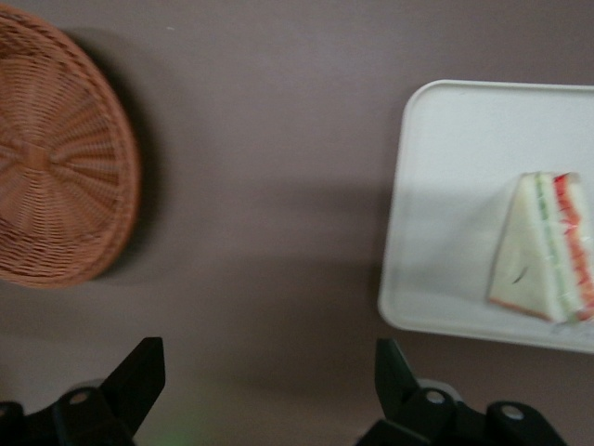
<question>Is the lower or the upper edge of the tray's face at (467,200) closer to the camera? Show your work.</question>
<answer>Normal (right, down, forward): [-0.17, 0.27, -0.95]
Result: upper</answer>
